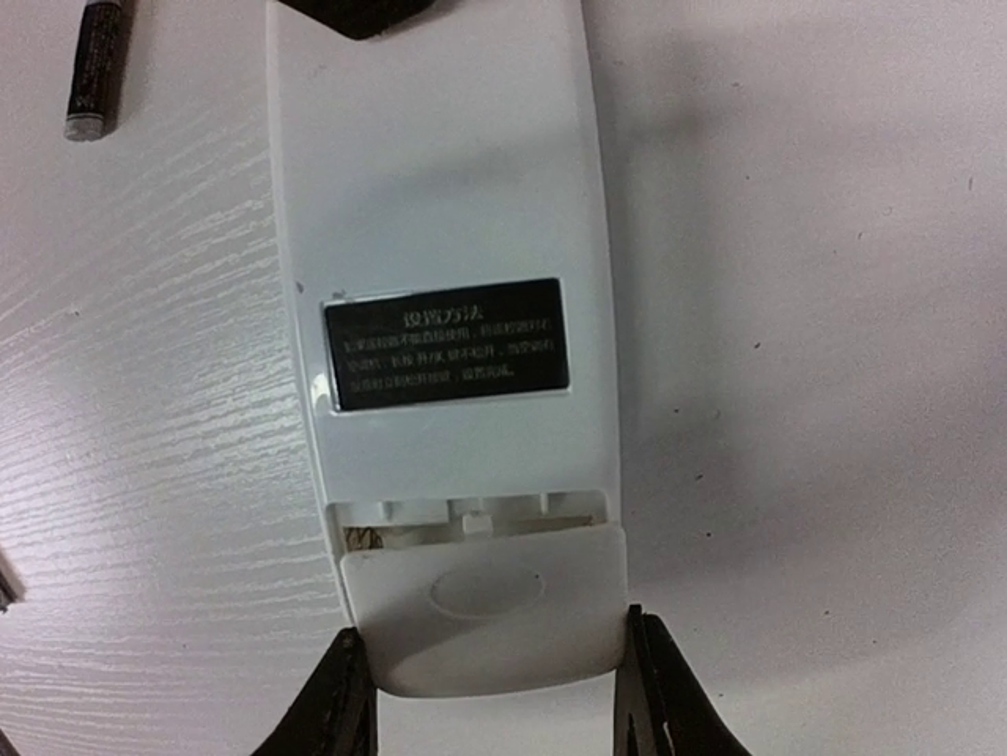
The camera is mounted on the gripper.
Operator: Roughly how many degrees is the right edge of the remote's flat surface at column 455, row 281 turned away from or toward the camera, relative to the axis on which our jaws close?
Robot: 3° toward
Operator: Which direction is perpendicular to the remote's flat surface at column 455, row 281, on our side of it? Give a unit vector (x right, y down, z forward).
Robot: [-0.02, 0.18, -0.98]
